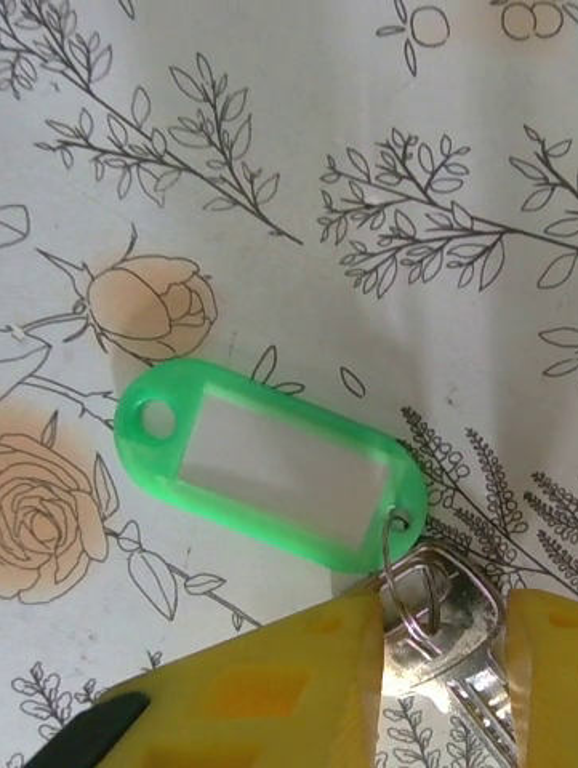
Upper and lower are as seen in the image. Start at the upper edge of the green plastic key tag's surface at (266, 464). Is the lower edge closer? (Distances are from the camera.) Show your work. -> Normal (right, down, forward): (-0.22, 0.10, -0.97)
Result: No
